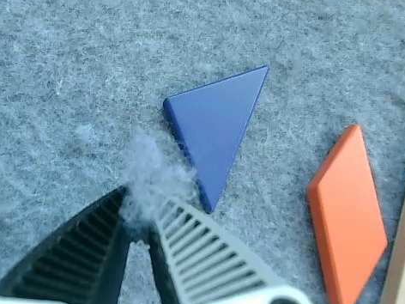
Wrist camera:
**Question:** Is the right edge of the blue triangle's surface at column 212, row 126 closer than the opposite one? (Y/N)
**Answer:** N

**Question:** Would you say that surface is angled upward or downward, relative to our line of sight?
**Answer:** Upward.

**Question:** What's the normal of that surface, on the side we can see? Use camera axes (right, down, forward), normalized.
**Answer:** (0.25, -0.16, -0.96)

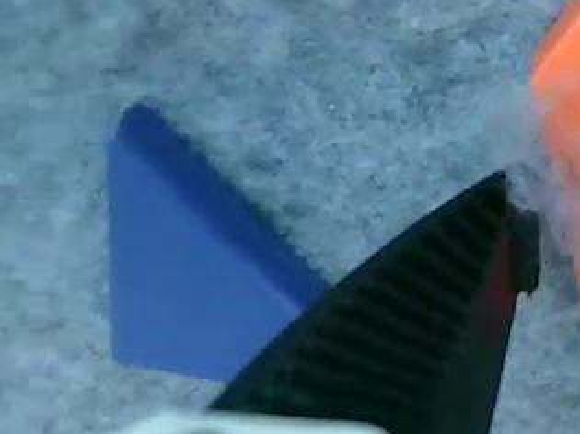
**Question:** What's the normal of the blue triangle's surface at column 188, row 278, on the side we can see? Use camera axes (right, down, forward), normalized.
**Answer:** (-0.25, 0.62, -0.74)

